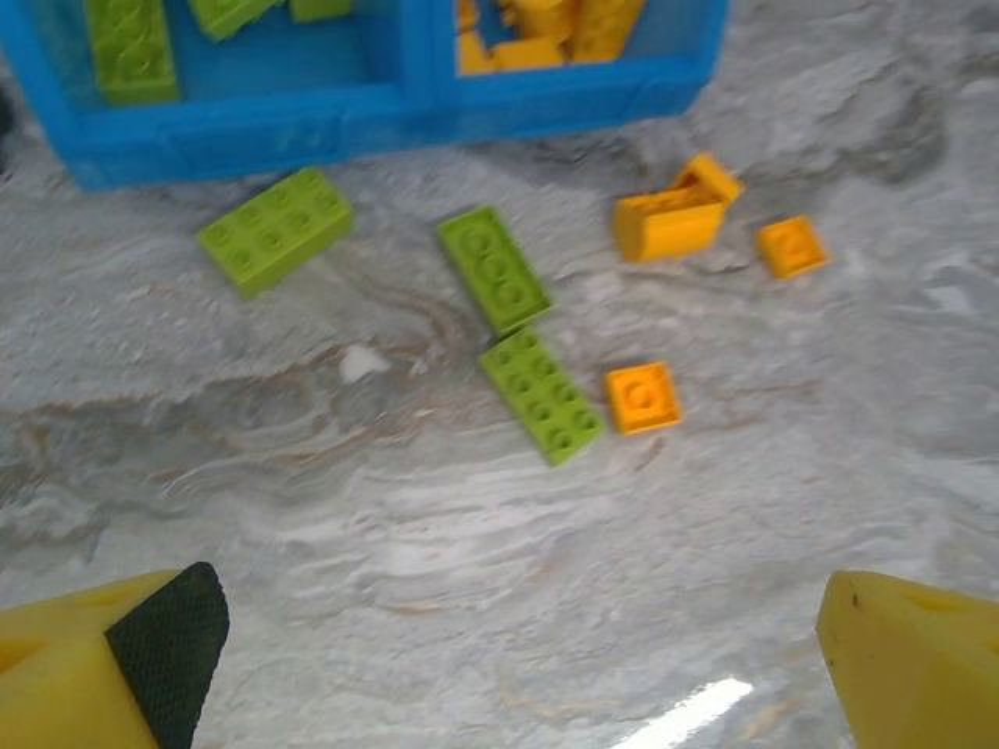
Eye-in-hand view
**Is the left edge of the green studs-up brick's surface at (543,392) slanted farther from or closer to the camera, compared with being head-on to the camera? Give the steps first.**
Normal (right, down, forward): [0.20, -0.29, -0.94]
Result: closer to the camera

